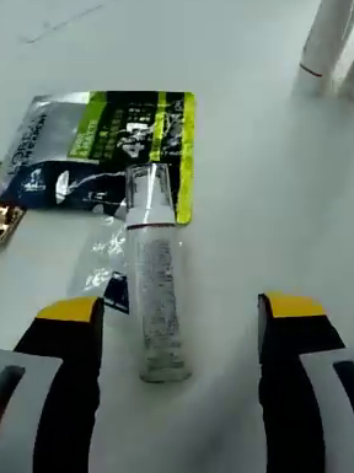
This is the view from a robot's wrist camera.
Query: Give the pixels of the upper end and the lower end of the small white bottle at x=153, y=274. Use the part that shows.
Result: x=147, y=164 and x=162, y=381
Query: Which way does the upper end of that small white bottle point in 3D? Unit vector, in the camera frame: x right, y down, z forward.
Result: x=-0.10, y=-0.93, z=0.34
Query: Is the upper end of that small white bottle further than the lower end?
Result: Yes
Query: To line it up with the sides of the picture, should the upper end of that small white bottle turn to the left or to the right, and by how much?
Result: Turn it right by 4 degrees
